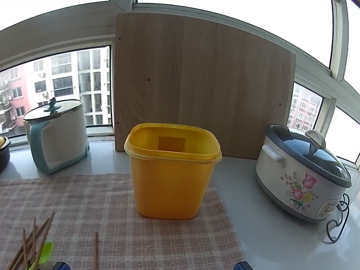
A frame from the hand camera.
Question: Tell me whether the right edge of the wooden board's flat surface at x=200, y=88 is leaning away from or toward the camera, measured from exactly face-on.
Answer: Away

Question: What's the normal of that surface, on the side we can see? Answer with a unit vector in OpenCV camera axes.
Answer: (0.18, 0.25, -0.95)

